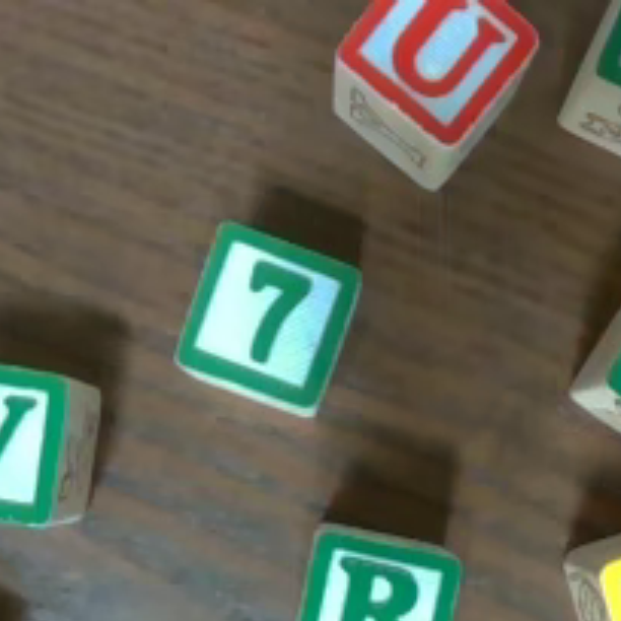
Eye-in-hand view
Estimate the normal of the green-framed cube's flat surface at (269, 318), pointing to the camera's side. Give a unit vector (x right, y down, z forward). [0.02, -0.16, -0.99]
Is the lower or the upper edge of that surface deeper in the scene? Upper.
